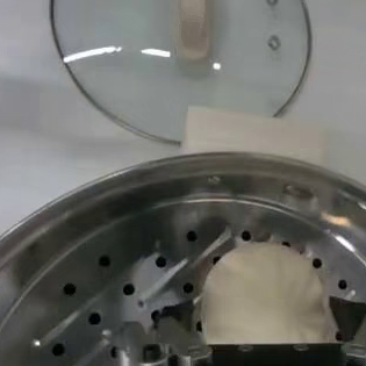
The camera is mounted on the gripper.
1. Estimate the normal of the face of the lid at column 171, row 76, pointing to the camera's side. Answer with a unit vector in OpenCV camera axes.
[0.02, -0.27, -0.96]
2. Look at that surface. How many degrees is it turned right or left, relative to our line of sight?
1 degree right
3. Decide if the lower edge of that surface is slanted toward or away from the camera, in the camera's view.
Toward the camera
